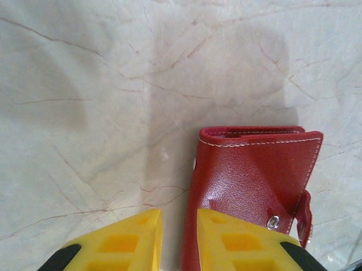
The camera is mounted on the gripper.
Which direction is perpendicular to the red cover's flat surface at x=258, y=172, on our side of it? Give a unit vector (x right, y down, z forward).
(0.35, 0.37, -0.86)

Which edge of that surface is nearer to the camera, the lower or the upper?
the upper edge

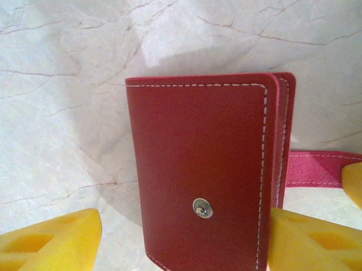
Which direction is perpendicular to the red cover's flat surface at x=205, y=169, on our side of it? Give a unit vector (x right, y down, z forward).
(-0.57, 0.25, -0.78)

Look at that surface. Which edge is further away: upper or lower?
the lower edge

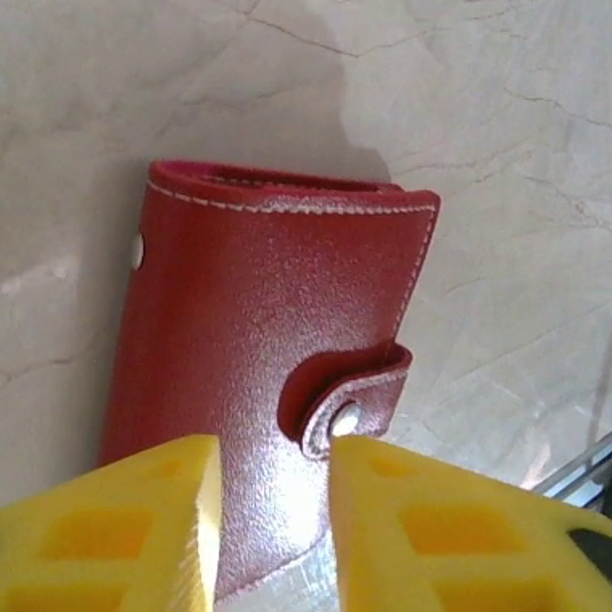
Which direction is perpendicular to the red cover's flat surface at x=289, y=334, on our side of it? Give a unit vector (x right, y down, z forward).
(0.59, 0.44, -0.67)

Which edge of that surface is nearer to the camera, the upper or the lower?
the upper edge

